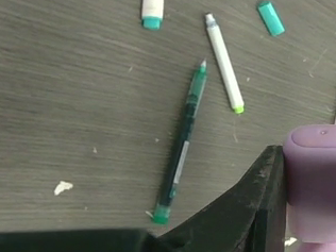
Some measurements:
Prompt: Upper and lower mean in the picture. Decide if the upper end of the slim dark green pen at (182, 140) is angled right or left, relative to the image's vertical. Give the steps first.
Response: Ends: upper (204, 60); lower (159, 223)
Result: right

